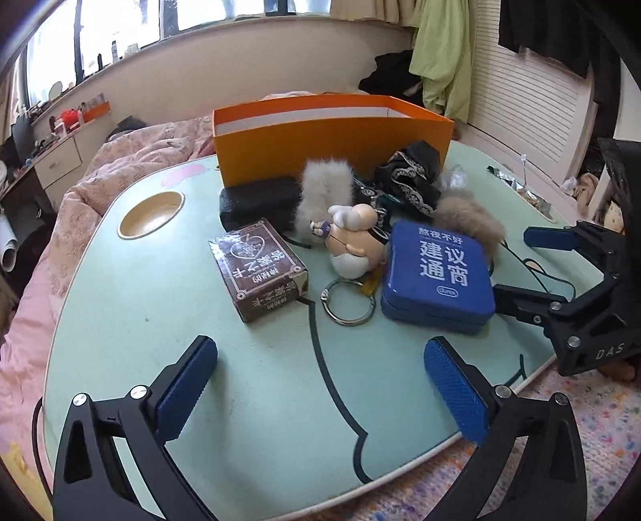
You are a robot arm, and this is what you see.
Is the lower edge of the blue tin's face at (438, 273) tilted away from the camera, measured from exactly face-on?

No

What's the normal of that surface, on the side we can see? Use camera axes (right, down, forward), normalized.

x=0.01, y=-0.68, z=-0.74

